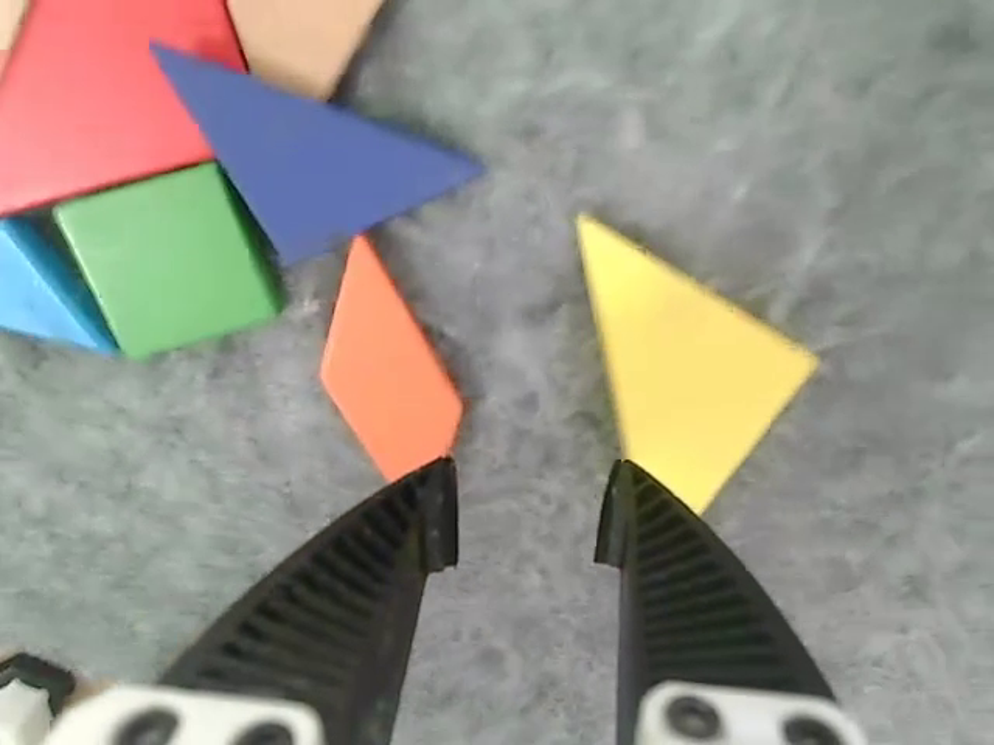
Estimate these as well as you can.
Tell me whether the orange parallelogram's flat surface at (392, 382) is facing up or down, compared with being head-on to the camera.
down

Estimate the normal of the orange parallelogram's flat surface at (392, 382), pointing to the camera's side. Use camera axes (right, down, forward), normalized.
x=0.11, y=0.28, z=-0.95

